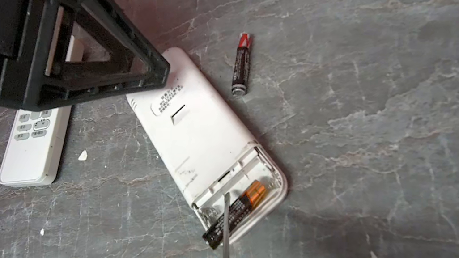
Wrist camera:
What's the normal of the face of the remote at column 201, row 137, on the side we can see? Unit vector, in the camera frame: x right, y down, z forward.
x=-0.34, y=-0.41, z=-0.85
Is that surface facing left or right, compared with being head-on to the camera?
Left
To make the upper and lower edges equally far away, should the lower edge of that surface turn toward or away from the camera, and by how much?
Turn it away from the camera by 25°
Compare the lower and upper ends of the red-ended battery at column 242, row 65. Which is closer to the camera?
The lower end
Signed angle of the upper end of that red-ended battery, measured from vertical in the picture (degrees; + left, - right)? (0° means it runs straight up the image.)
-8
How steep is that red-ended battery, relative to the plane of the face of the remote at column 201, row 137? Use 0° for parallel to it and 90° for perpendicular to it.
1°
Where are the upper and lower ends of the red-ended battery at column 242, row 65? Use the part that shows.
column 247, row 33 and column 238, row 96
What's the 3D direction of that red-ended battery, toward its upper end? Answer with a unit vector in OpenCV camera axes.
x=0.14, y=-0.92, z=0.37
